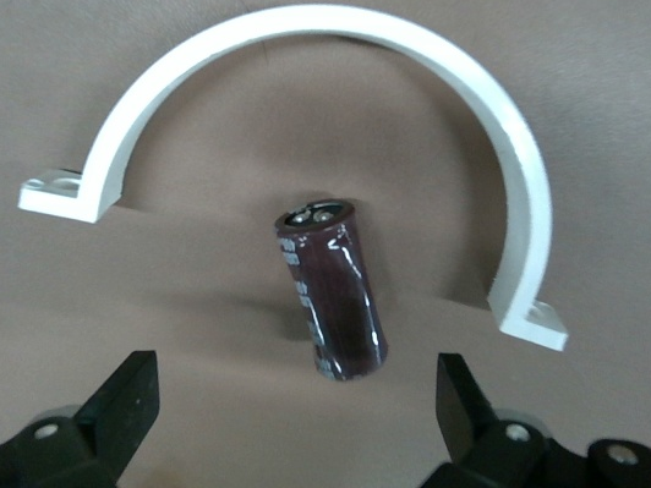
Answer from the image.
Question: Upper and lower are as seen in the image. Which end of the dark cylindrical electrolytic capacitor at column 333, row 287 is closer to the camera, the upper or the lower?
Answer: The upper end.

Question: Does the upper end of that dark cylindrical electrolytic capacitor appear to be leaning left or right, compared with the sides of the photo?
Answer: Left.

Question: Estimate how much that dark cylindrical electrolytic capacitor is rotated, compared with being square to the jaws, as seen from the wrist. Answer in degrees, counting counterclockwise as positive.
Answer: 13

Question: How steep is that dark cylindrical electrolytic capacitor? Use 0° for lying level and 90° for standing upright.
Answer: 2 deg.

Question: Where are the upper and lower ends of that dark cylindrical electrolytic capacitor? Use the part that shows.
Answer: column 311, row 202 and column 357, row 377

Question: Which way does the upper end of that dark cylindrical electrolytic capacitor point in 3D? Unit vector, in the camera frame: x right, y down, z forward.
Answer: (-0.24, -0.91, -0.34)

